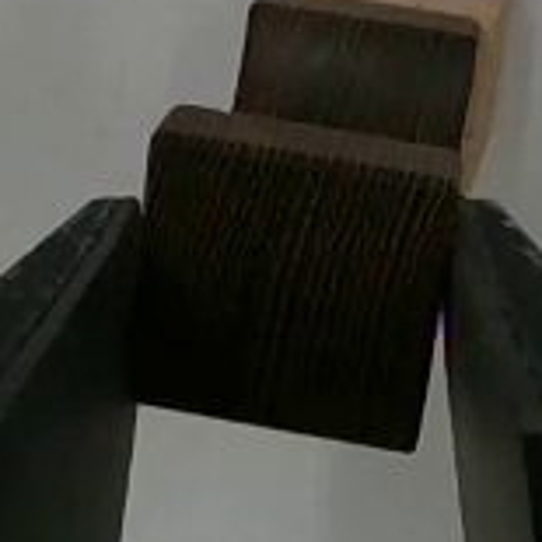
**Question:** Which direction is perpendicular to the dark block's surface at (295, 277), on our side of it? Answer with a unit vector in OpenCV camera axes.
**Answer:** x=-0.17, y=0.31, z=-0.94

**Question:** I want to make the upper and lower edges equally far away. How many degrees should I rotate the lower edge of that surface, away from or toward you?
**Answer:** turn it 18 degrees toward me

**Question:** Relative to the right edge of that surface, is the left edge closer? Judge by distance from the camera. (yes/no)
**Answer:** no

